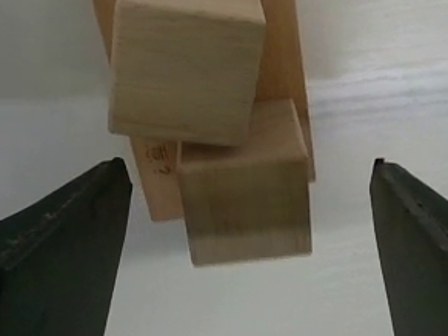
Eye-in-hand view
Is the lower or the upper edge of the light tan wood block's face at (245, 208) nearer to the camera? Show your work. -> Normal (right, down, forward): [0.04, 0.55, -0.84]
Result: upper
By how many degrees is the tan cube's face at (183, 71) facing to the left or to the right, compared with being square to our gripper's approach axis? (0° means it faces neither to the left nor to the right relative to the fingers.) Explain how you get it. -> Normal (right, down, forward): [0.02, 0.52, -0.85]
Fingers: [0.04, -0.83, 0.55]
Result: 5° right
